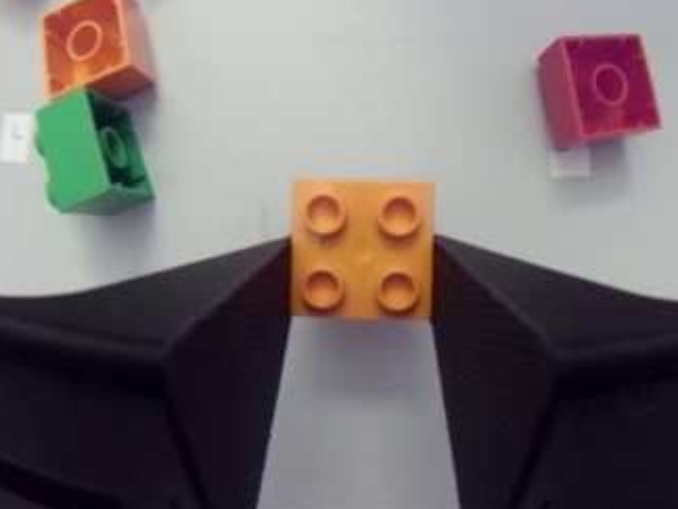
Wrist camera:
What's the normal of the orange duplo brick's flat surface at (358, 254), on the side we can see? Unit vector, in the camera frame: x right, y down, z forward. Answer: x=-0.06, y=0.10, z=-0.99
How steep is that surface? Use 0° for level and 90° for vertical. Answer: 3°.
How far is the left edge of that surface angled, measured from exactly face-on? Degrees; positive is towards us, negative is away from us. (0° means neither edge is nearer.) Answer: -1
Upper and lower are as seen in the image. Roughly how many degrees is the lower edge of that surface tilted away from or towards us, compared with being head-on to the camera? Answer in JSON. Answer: {"direction": "away", "degrees": 6}
